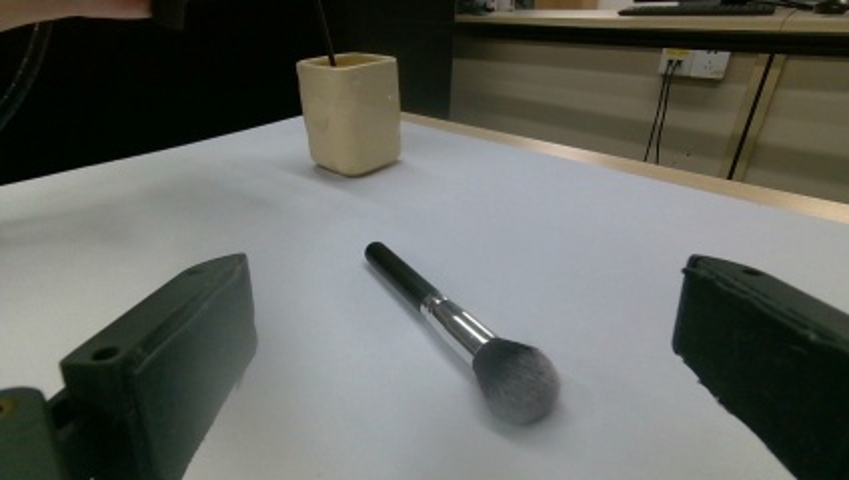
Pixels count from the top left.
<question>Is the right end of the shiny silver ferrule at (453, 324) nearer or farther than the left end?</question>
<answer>Nearer.</answer>
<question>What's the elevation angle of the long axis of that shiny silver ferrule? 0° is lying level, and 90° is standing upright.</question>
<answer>0 deg.</answer>
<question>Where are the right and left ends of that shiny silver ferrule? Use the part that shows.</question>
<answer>(482, 350) and (425, 299)</answer>
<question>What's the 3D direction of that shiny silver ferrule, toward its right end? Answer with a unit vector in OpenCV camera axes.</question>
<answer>x=0.54, y=0.40, z=-0.74</answer>
